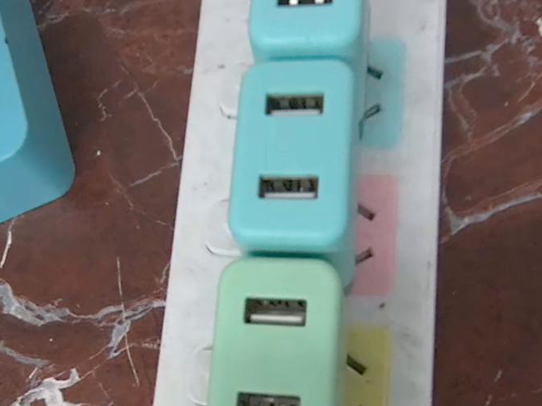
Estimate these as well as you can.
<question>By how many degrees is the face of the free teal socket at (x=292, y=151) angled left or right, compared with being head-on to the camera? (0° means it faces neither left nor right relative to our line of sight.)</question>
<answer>7 degrees left</answer>
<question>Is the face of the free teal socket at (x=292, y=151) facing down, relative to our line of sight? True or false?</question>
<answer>False</answer>
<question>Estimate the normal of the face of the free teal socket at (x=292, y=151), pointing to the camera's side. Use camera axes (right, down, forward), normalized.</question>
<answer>[-0.15, -0.40, -0.90]</answer>
